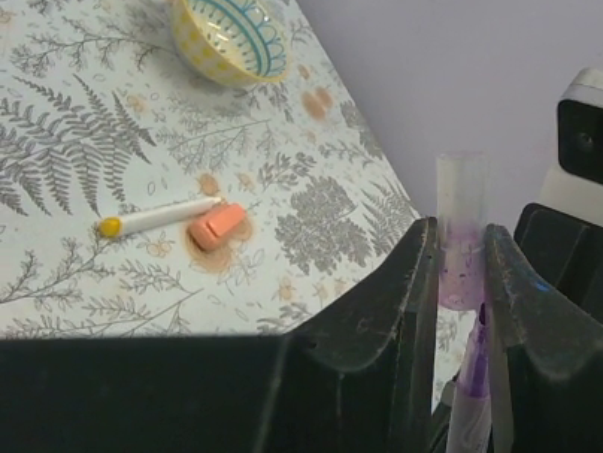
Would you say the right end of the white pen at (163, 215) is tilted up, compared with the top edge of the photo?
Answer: yep
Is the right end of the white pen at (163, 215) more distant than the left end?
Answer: yep
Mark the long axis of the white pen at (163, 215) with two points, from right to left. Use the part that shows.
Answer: (223, 200) and (98, 232)
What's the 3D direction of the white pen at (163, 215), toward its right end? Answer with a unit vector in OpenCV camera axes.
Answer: x=0.51, y=-0.20, z=0.84
